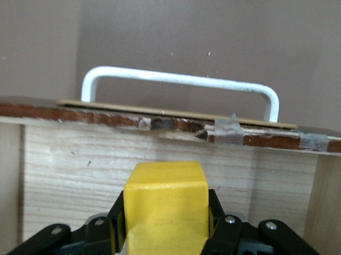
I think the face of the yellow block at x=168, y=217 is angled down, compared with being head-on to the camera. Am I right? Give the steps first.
Normal (right, down, forward): [0.05, 0.11, -0.99]
Result: yep
